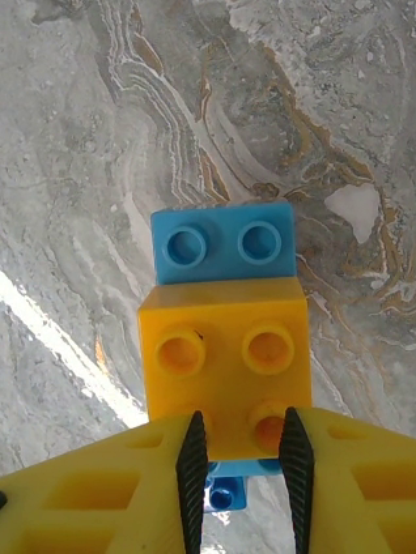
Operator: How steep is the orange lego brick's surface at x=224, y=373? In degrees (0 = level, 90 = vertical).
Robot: 3 deg
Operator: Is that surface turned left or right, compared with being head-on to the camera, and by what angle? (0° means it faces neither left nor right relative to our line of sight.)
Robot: 1 deg left
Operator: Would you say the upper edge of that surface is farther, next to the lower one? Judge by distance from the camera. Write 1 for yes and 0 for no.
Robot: 0
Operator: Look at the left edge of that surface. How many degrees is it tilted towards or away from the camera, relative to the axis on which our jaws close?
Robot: 1 deg towards the camera
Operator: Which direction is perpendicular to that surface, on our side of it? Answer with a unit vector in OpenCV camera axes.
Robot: (-0.04, 0.17, -0.98)
